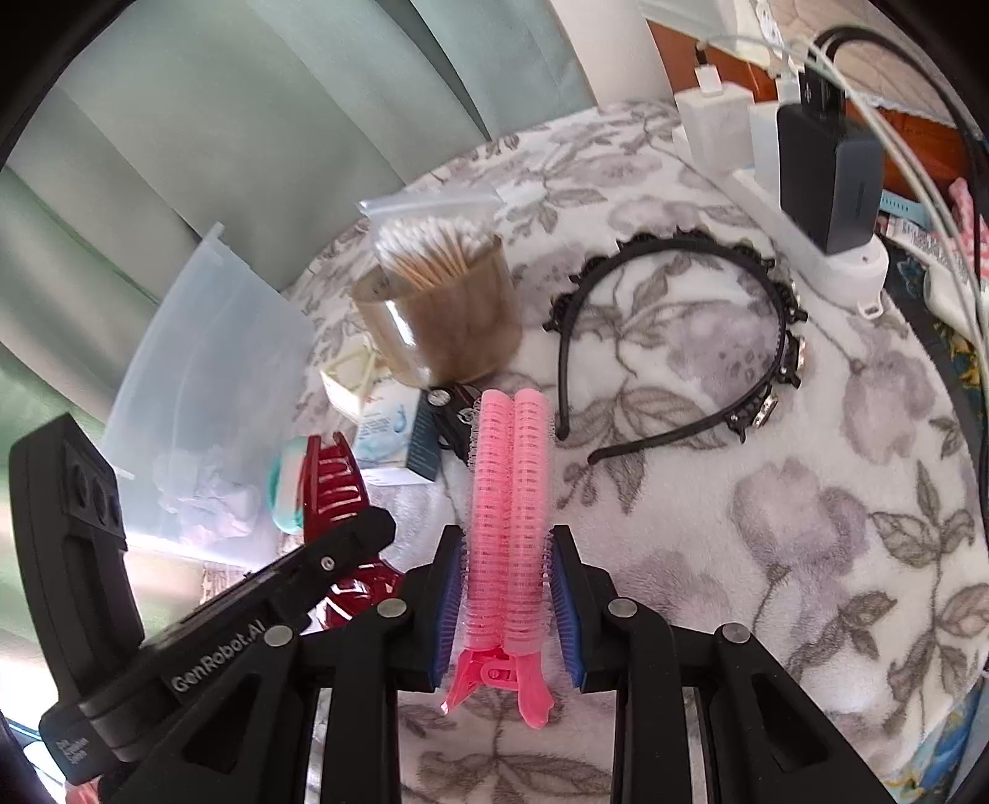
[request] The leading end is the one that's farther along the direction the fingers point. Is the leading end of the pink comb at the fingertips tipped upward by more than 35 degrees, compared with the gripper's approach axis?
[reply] Yes
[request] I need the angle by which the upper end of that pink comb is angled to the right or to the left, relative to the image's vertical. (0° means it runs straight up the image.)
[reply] To the right by 3 degrees
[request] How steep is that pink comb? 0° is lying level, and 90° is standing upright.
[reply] 3 degrees
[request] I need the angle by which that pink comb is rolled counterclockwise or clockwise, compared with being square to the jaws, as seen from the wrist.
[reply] Clockwise by 4 degrees
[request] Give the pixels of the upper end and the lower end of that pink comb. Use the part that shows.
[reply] (514, 388) and (495, 726)
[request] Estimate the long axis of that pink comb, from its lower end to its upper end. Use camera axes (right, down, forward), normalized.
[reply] x=0.06, y=-0.90, z=0.42
